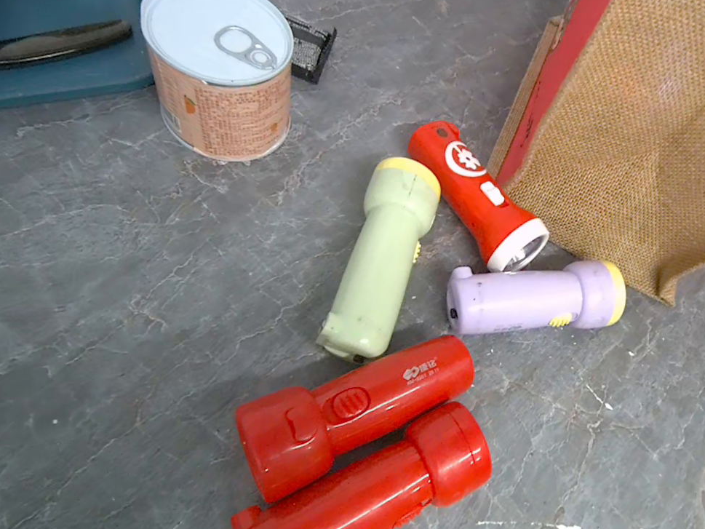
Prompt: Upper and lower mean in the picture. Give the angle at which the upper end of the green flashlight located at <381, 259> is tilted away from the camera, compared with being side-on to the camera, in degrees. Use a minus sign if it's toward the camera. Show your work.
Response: Ends: upper <410, 159>; lower <352, 360>
Axis, lower to upper (right, down, forward): (0.29, -0.86, 0.43)
Result: 28

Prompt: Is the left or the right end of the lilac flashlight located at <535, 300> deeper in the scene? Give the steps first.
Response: Ends: right <625, 294>; left <447, 306>
Axis, left to right (right, down, forward): (0.99, -0.04, 0.10)
Result: Right.

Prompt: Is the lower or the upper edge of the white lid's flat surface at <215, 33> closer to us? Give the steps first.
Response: Normal (right, down, forward): (0.16, -0.43, -0.89)
Result: Lower.

